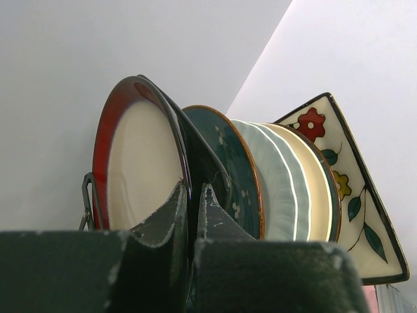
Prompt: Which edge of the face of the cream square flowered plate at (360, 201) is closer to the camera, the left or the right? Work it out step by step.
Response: Normal (right, down, forward): [-0.89, 0.01, -0.46]
Result: Right.

